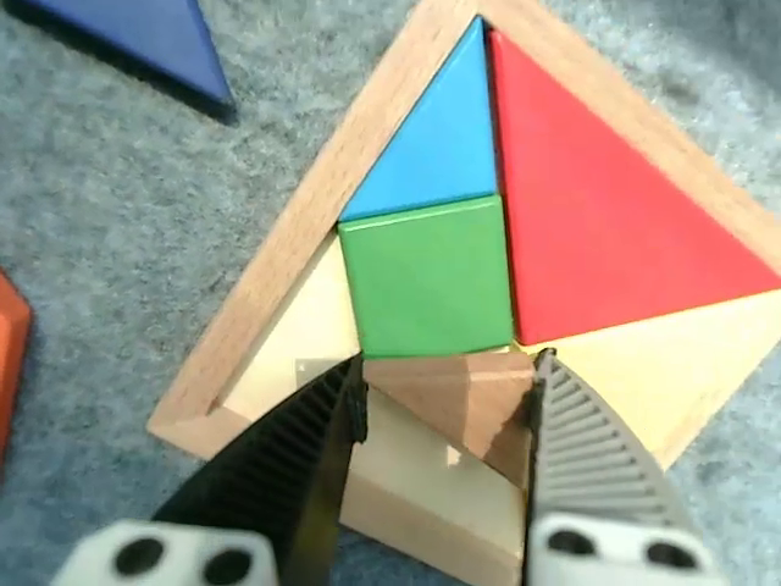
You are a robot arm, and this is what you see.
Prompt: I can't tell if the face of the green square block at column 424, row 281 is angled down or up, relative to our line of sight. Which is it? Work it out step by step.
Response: Normal (right, down, forward): [0.15, 0.27, -0.95]
Result: down

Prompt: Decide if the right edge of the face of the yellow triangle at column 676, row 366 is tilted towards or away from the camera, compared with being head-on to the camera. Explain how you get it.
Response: Normal (right, down, forward): [0.18, 0.29, -0.94]
Result: away

